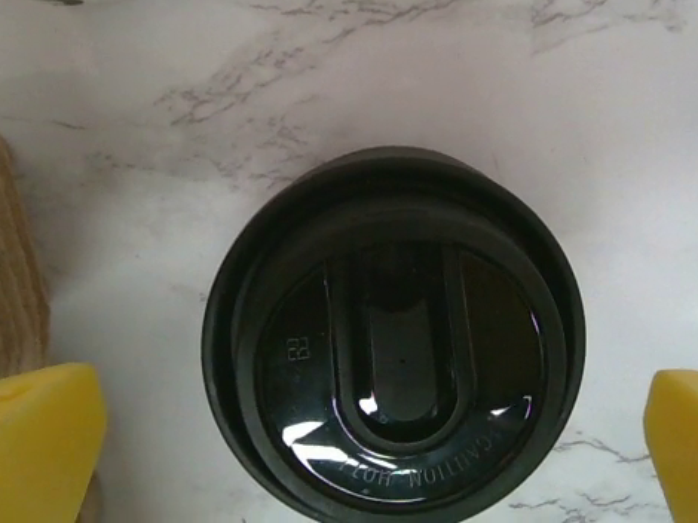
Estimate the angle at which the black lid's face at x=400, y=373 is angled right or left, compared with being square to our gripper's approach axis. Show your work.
Normal (right, down, forward): [-0.01, 0.21, -0.98]
Fingers: [0.04, -0.57, 0.82]
Result: 2° right
